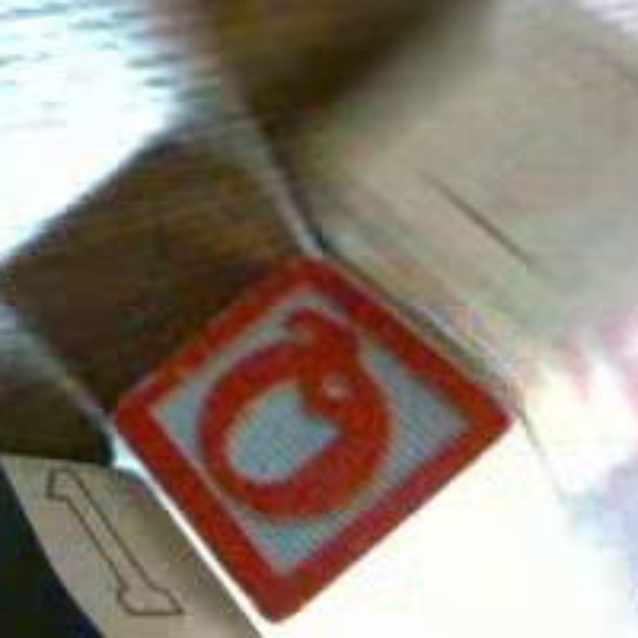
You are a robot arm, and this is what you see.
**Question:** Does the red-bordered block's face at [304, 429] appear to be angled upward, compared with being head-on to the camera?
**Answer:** yes

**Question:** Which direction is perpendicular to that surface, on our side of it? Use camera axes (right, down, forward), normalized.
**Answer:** x=-0.19, y=-0.34, z=-0.92

